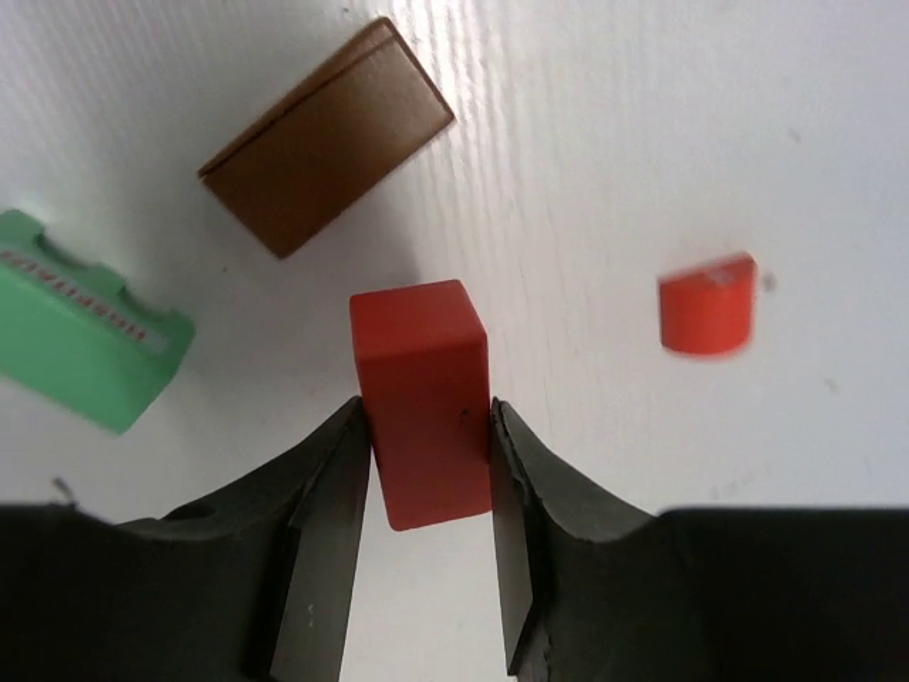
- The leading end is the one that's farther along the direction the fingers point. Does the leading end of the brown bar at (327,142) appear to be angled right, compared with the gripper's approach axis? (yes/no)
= yes
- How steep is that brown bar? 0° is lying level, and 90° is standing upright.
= 0 degrees
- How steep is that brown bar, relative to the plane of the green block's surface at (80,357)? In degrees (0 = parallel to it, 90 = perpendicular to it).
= 2 degrees
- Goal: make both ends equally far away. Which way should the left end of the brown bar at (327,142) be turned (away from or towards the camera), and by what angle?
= turn it towards the camera by 6 degrees
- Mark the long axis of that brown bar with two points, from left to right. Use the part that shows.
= (237,220) and (419,61)
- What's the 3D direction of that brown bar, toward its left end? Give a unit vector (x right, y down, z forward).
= x=-0.79, y=0.60, z=0.15
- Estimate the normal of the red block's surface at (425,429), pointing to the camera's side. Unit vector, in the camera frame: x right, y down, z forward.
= x=0.18, y=0.53, z=-0.83
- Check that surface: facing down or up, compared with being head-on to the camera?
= down
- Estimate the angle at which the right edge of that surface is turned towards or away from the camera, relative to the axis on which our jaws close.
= away from the camera by 11 degrees
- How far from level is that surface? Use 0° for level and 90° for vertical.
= 4 degrees
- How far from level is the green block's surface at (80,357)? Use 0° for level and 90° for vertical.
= 2 degrees
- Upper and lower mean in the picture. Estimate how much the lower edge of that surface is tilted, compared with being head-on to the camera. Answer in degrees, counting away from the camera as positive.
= 29
